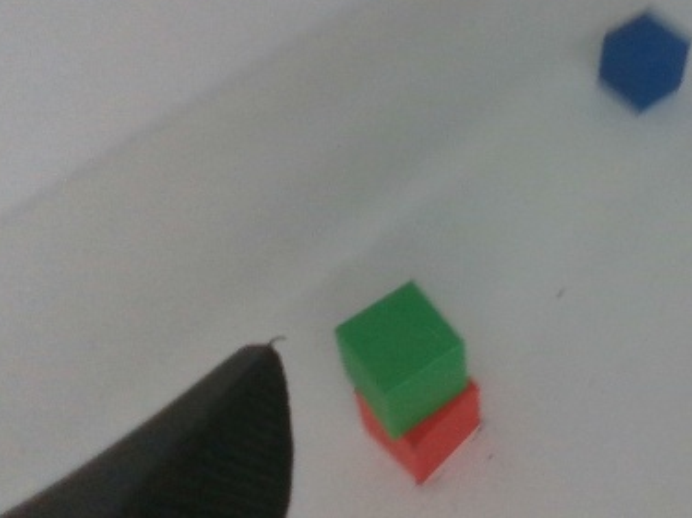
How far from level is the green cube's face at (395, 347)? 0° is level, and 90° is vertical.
3°
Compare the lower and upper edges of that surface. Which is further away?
upper
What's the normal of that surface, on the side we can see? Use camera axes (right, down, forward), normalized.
[-0.20, -0.53, -0.82]
